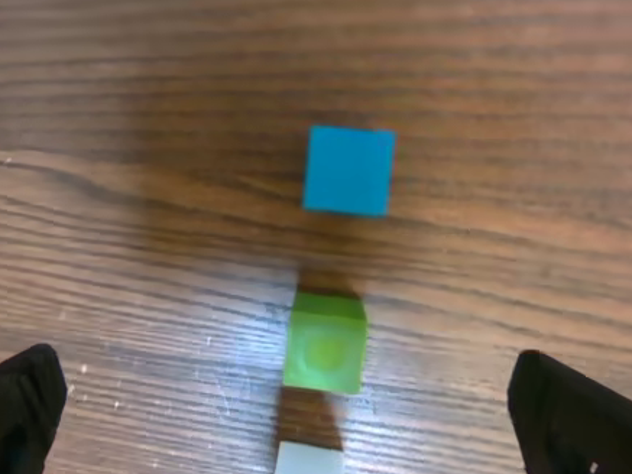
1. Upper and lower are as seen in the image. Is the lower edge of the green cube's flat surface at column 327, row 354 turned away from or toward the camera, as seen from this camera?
Away.
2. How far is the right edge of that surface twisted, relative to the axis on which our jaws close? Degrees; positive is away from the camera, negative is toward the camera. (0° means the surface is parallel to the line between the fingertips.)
-4
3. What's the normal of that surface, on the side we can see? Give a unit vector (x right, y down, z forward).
x=-0.01, y=0.11, z=-0.99
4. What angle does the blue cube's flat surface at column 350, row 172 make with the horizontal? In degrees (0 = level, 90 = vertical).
4 degrees.
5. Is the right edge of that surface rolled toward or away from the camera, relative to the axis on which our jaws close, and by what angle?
8 degrees toward.
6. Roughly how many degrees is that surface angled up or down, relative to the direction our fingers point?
23 degrees up.
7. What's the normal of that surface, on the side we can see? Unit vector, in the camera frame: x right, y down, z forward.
x=-0.08, y=0.12, z=-0.99
